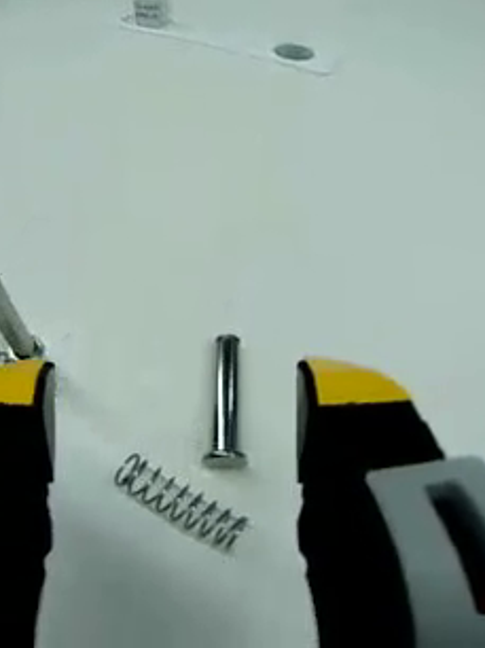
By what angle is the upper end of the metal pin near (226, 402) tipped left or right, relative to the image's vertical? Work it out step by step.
Ends: upper (227, 335); lower (223, 469)
Result: 2 deg right

